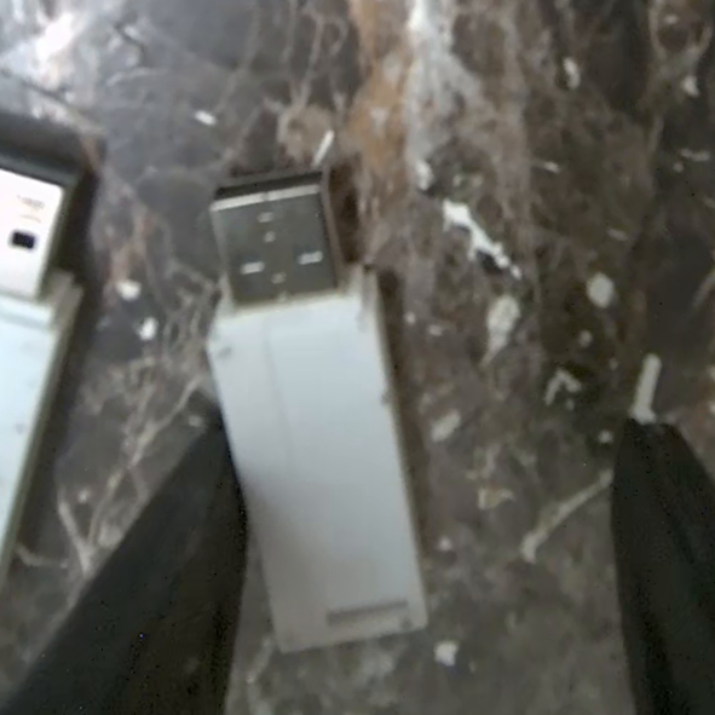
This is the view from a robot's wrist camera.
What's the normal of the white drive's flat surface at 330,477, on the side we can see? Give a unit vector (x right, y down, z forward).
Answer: x=0.00, y=0.63, z=-0.77
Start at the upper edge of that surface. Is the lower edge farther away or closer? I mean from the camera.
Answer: farther away
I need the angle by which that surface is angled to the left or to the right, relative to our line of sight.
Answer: left by 1 degree
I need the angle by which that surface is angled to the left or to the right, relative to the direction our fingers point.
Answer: right by 5 degrees
